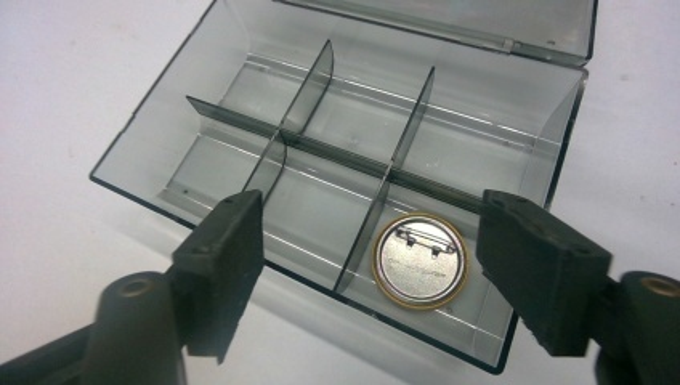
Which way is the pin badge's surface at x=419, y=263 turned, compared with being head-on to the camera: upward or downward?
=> up
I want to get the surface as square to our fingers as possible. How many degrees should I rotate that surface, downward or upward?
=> turn it 39 deg down
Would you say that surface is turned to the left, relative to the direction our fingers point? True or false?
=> true
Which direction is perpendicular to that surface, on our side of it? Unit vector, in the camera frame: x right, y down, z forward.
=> x=-0.14, y=-0.37, z=-0.92
